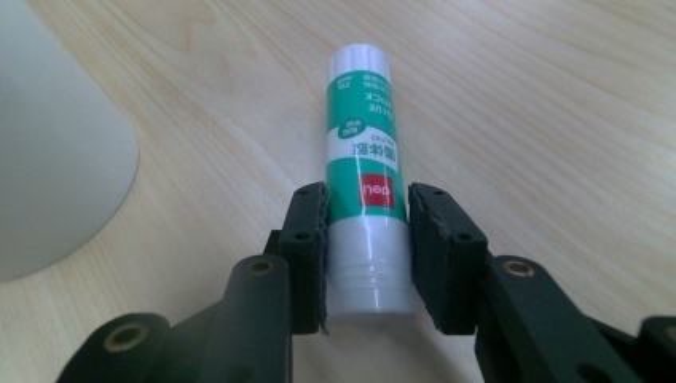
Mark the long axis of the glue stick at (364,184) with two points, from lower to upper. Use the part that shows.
(370,323) and (357,44)

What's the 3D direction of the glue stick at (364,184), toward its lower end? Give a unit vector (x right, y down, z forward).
x=0.00, y=0.89, z=-0.45

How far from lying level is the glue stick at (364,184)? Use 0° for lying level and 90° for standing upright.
1 degree.

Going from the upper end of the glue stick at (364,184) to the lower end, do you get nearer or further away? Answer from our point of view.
Nearer.

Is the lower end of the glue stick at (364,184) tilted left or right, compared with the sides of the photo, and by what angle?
Right by 3 degrees.

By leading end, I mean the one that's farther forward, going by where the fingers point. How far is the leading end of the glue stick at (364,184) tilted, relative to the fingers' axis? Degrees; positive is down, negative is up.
-45

